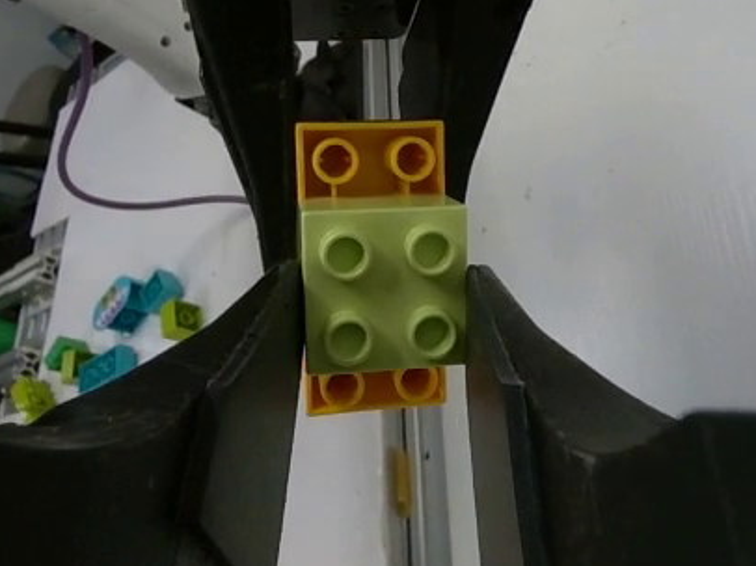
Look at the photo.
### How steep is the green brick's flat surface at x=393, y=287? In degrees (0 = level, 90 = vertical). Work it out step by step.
Normal (right, down, forward): x=0.07, y=0.18, z=-0.98
Up: x=-0.64, y=-0.28, z=-0.71
Result: 53 deg

